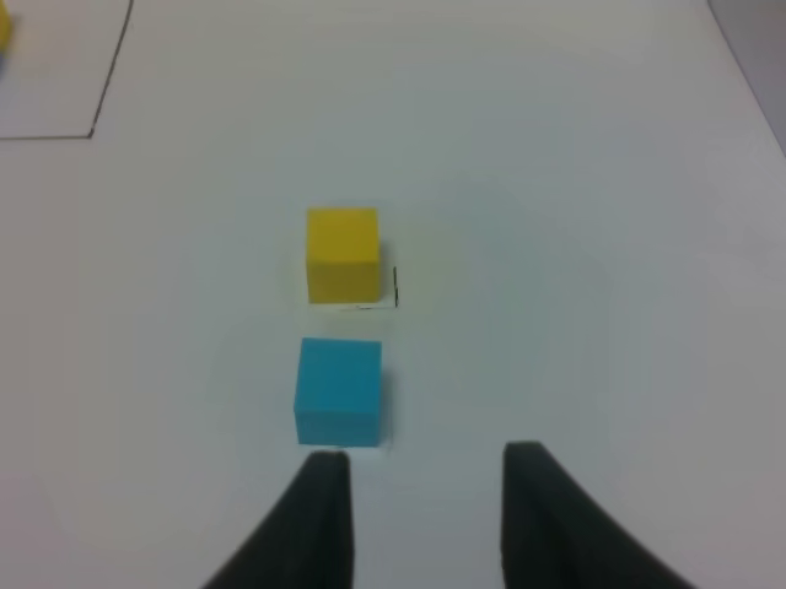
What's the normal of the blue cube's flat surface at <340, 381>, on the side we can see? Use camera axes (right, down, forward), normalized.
(0.05, -0.56, -0.83)
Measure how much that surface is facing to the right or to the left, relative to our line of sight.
0 degrees
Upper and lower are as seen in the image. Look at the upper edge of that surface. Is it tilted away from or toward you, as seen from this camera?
Away
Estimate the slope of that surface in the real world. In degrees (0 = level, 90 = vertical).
4 degrees
